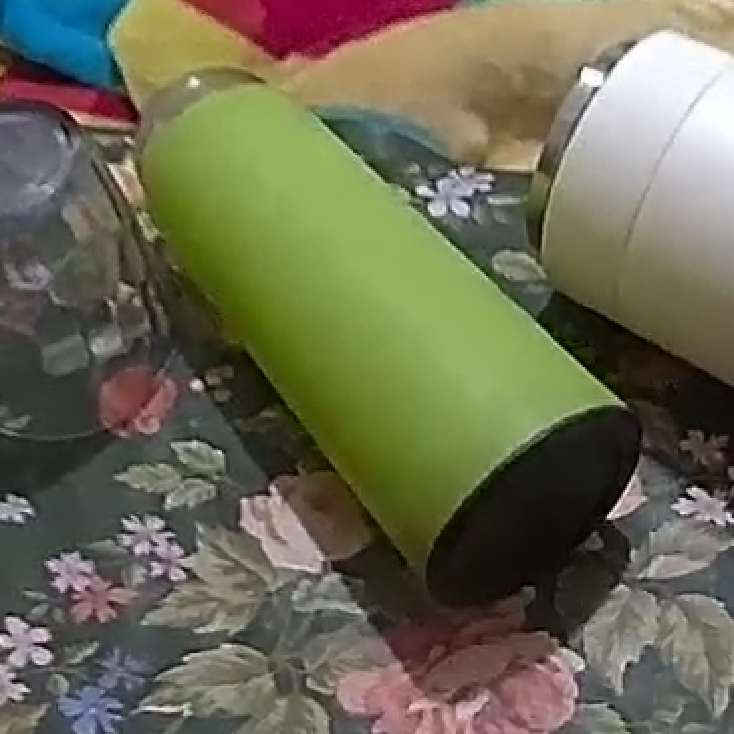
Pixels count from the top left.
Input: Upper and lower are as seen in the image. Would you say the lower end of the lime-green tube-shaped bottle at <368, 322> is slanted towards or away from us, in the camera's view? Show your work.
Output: Ends: lower <566, 558>; upper <171, 84>
Axis, upper to lower (right, down, forward): (0.52, 0.65, -0.56)
Result: Towards
